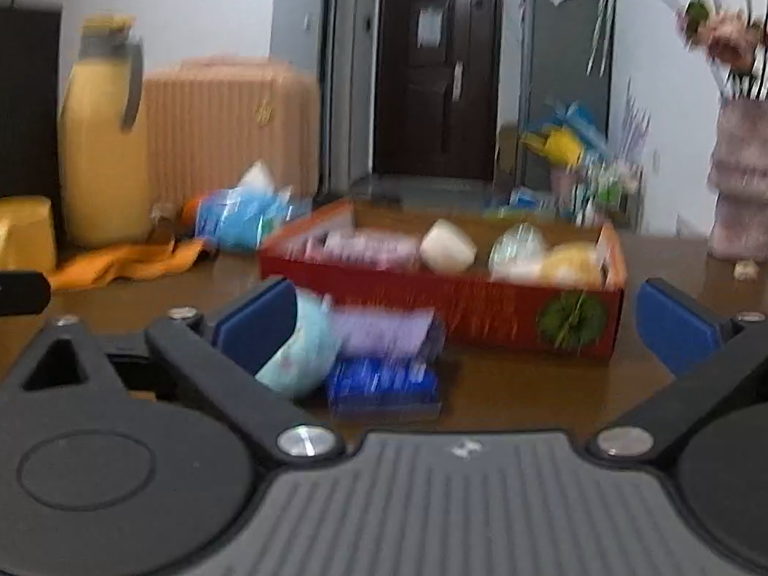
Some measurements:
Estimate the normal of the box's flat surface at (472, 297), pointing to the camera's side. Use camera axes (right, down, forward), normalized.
[-0.32, 0.35, -0.88]
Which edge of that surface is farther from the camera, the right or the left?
left
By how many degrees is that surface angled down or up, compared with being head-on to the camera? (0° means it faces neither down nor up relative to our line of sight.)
down by 22 degrees
